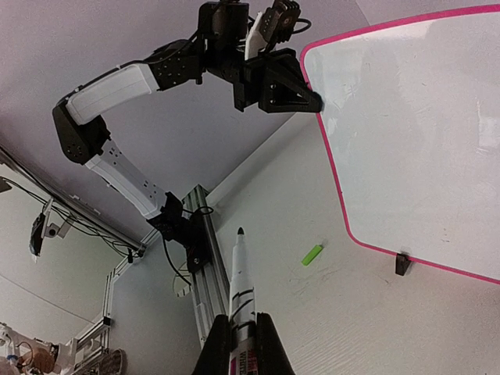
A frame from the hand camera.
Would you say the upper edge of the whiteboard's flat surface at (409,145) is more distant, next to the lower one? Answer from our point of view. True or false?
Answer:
false
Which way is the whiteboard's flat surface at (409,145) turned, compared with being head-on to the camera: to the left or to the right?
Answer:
to the left
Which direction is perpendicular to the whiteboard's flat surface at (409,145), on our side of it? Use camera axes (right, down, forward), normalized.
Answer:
x=-0.74, y=0.55, z=-0.38
